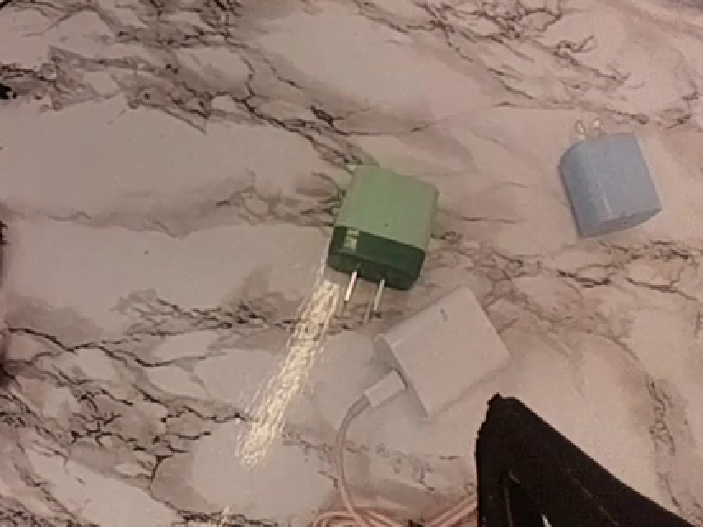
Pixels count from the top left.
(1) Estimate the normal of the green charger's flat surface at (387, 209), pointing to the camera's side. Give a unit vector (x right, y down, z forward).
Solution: [0.10, -0.34, -0.94]
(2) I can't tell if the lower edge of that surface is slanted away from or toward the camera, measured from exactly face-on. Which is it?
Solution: Toward the camera.
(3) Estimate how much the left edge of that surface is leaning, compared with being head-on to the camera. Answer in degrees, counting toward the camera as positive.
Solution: 9
